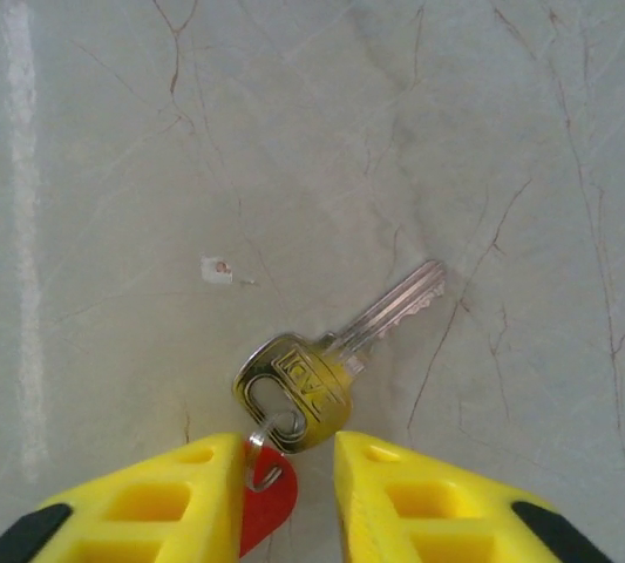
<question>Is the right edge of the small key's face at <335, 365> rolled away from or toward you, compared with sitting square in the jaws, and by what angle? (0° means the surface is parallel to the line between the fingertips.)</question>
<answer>7° away</answer>
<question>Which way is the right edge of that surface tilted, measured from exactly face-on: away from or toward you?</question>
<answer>Away</answer>
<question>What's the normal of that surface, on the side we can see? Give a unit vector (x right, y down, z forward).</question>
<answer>(0.17, 0.06, -0.98)</answer>
